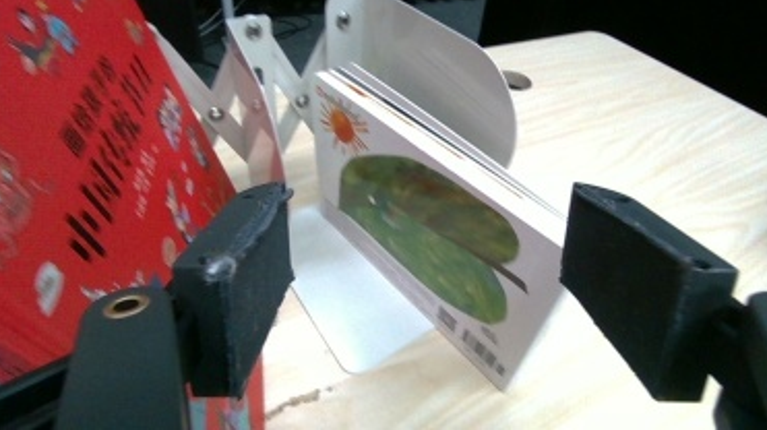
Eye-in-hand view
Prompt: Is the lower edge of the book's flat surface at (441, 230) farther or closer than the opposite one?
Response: farther

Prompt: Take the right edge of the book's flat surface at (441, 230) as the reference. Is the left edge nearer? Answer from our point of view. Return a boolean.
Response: false

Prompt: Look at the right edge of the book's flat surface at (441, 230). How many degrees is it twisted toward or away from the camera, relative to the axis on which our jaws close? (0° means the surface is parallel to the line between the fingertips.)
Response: toward by 46°

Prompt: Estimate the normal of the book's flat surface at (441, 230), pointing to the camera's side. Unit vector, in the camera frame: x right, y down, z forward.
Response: [-0.73, 0.48, -0.49]

